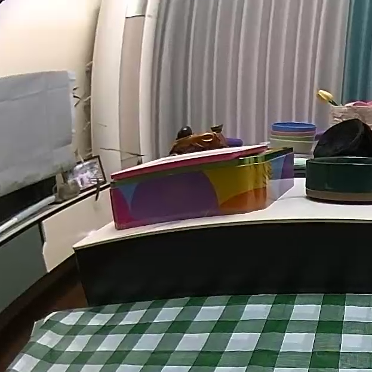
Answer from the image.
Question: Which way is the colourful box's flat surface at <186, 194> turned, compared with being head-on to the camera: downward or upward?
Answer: down

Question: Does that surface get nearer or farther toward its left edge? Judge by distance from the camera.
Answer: farther

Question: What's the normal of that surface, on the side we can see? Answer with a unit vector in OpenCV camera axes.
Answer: [-0.42, 0.20, -0.88]

